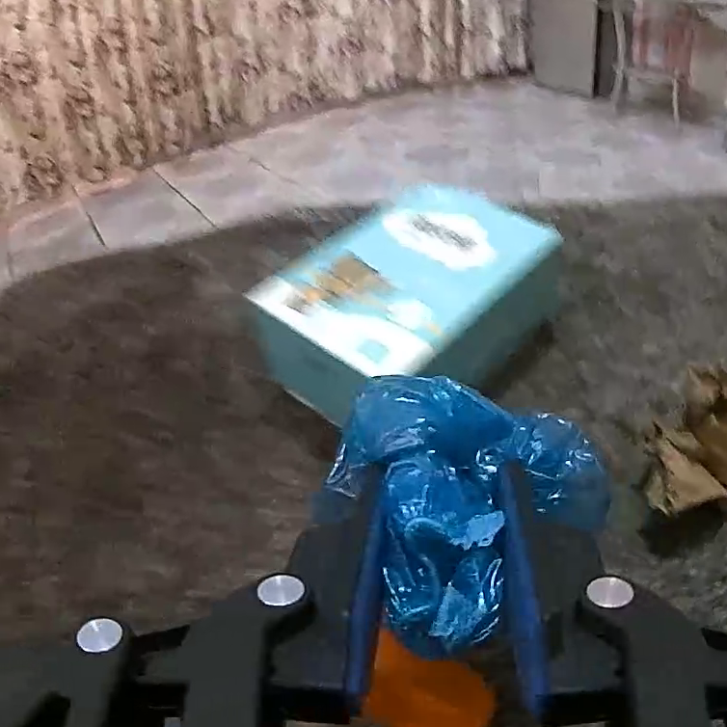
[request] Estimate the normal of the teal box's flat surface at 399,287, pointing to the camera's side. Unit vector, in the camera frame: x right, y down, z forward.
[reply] (-0.09, -0.67, -0.74)
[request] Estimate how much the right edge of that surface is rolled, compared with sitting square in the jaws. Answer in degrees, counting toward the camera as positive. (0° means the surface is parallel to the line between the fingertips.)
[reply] 0
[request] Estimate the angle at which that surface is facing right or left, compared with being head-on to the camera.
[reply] 4 degrees left
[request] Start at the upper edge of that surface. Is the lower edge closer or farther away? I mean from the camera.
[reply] Closer
